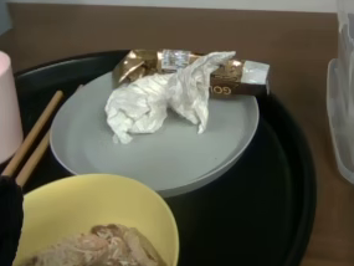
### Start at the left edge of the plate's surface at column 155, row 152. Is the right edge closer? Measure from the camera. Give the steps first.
Normal (right, down, forward): [-0.11, -0.75, -0.66]
Result: Yes.

